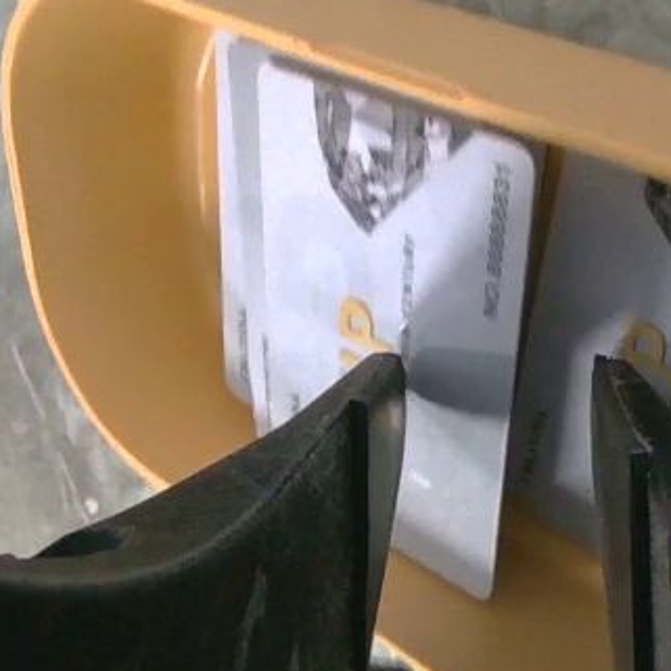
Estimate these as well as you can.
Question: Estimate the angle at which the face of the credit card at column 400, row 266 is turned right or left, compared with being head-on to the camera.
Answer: left by 45 degrees

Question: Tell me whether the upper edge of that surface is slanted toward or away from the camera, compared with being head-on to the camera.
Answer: toward

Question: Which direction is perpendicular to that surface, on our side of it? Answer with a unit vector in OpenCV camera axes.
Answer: (-0.71, 0.38, -0.60)

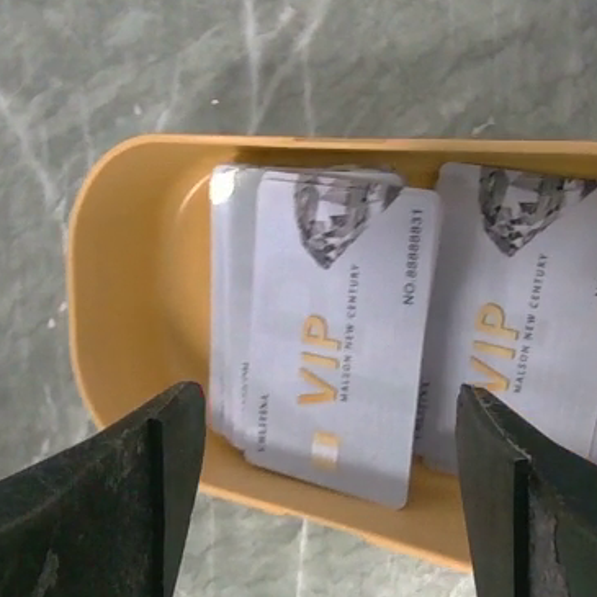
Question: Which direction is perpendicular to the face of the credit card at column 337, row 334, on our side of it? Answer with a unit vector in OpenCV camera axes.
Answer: (-0.53, 0.13, -0.84)

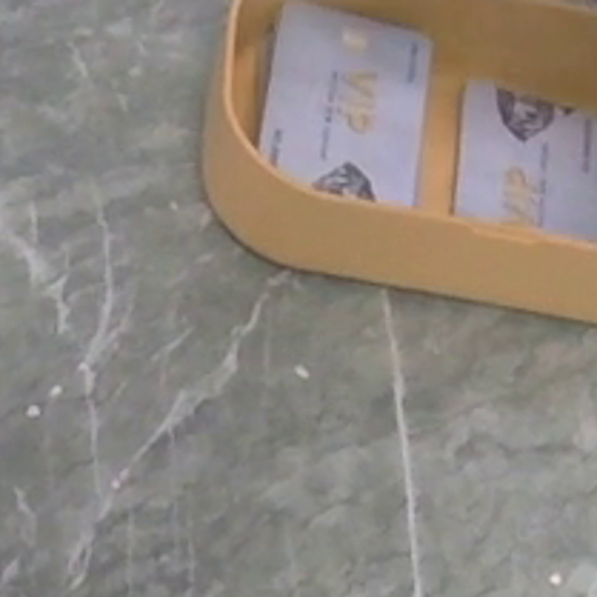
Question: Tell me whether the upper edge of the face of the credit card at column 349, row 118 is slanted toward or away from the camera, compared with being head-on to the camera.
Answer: away

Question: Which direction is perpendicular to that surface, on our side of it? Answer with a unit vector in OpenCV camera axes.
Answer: (0.31, -0.55, -0.77)

